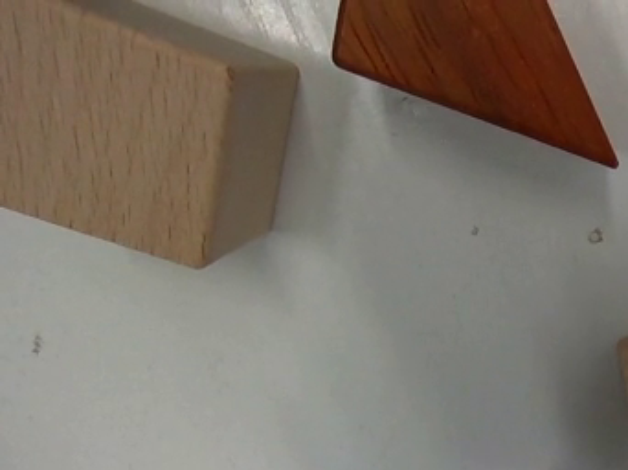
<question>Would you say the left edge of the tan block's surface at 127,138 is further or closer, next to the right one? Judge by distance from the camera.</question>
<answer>further</answer>
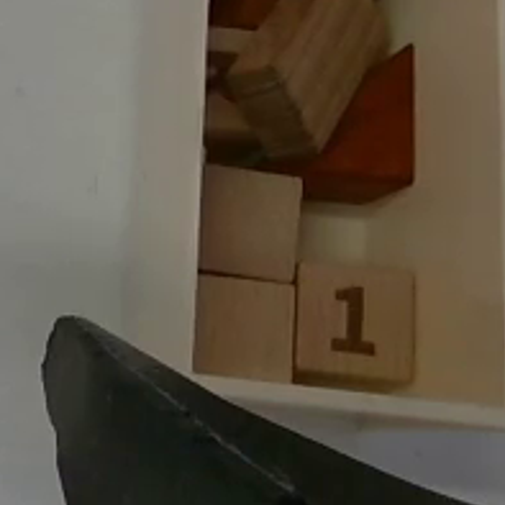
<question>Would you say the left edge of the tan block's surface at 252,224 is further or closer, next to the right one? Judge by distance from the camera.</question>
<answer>closer</answer>
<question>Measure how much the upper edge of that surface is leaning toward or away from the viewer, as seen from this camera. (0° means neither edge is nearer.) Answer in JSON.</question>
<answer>{"direction": "away", "degrees": 12}</answer>
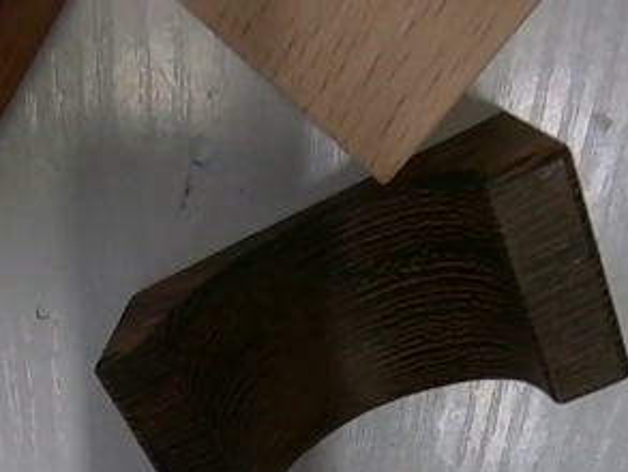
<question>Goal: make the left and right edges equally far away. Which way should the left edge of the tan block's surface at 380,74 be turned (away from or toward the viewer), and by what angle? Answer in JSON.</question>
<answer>{"turn": "away", "degrees": 4}</answer>
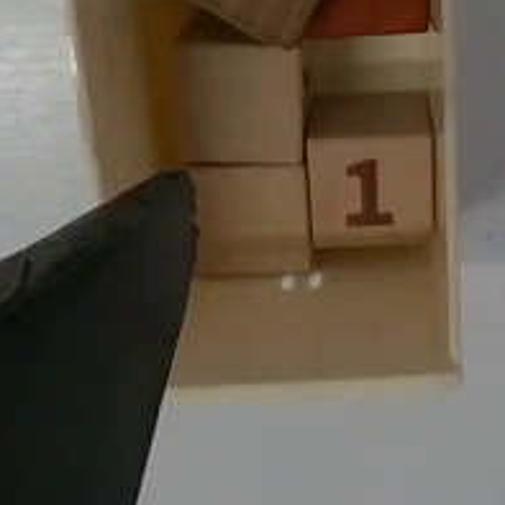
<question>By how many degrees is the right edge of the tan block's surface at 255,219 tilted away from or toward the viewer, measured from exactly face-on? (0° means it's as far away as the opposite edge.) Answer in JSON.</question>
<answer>{"direction": "toward", "degrees": 7}</answer>
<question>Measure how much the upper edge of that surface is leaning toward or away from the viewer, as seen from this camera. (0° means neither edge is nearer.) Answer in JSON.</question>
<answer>{"direction": "toward", "degrees": 24}</answer>
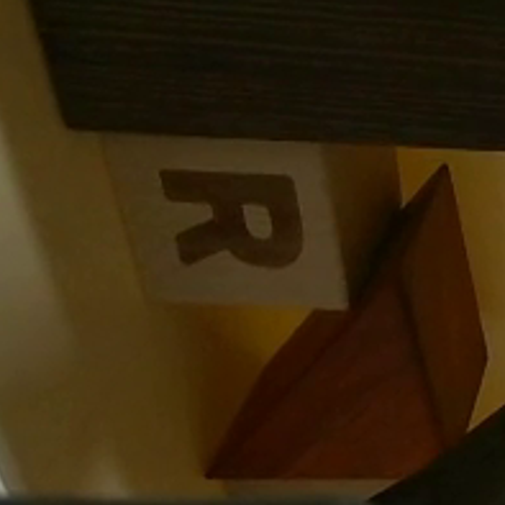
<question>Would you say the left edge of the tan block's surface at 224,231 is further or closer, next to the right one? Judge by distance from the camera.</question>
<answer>further</answer>
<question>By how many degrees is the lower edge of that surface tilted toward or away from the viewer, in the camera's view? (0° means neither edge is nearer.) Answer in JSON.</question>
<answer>{"direction": "away", "degrees": 38}</answer>
